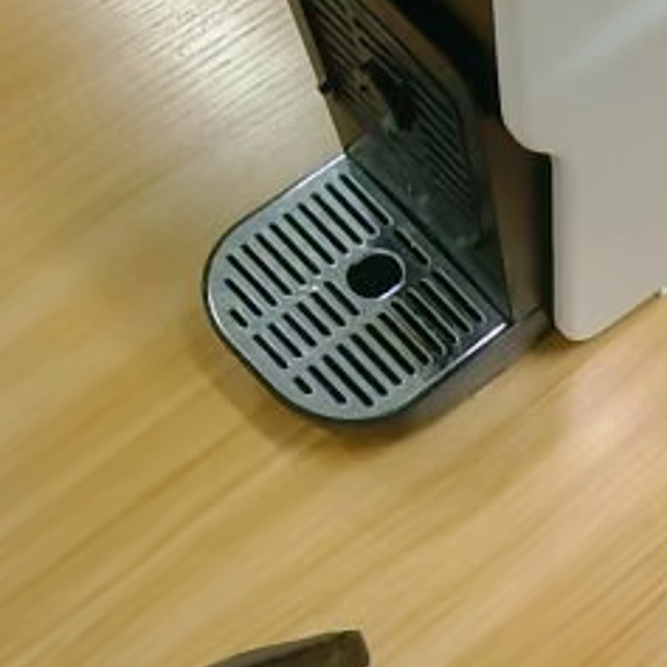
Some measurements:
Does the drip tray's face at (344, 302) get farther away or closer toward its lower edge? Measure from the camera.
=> Closer.
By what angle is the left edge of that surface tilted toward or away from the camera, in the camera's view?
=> Away from the camera by 11 deg.
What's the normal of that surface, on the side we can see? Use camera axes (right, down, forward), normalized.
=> (-0.18, -0.49, -0.85)
